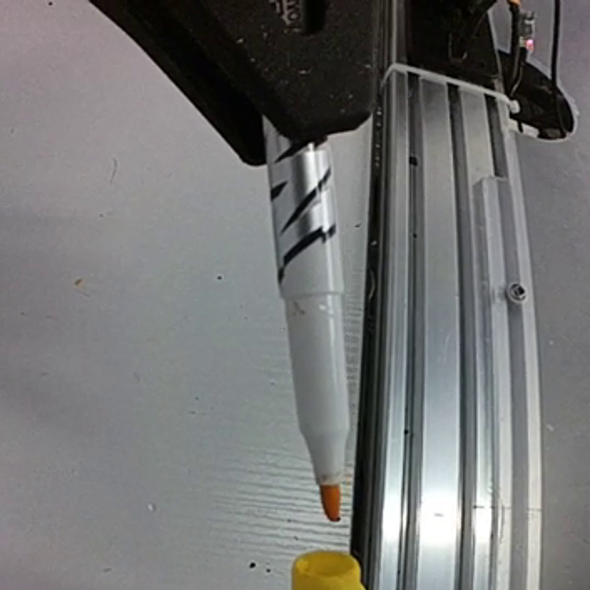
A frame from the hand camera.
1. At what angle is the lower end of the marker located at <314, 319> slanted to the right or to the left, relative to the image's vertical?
to the right by 6°
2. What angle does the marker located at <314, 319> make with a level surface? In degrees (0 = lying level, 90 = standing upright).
23°
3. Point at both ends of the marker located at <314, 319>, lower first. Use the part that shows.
<335, 520> and <295, 117>
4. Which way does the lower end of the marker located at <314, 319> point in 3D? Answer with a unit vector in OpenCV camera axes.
(0.10, 0.99, -0.02)
